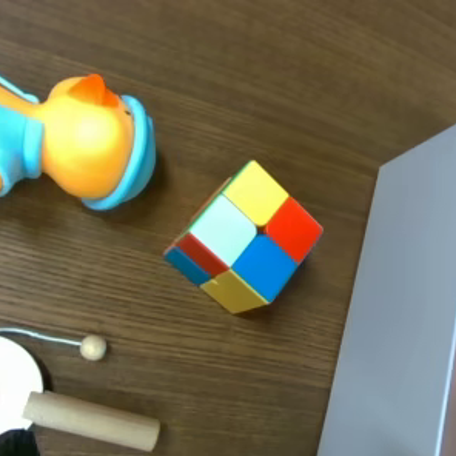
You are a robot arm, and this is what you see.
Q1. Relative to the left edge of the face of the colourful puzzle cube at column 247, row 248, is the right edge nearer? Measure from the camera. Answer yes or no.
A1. no

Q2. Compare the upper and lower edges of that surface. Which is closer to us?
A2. the lower edge

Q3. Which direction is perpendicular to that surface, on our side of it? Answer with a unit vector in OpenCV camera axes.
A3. (0.34, -0.24, -0.91)

